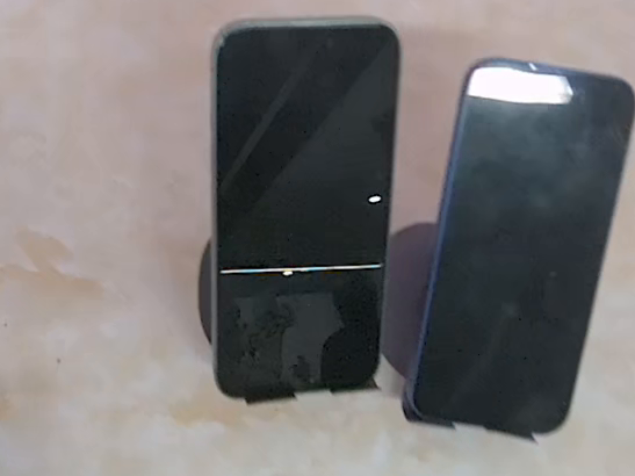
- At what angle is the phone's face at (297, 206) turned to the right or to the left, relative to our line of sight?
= 13° right
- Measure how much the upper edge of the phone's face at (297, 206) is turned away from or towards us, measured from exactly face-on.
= 22° towards
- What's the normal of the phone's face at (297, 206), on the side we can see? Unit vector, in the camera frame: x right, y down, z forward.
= (0.23, 0.40, -0.89)
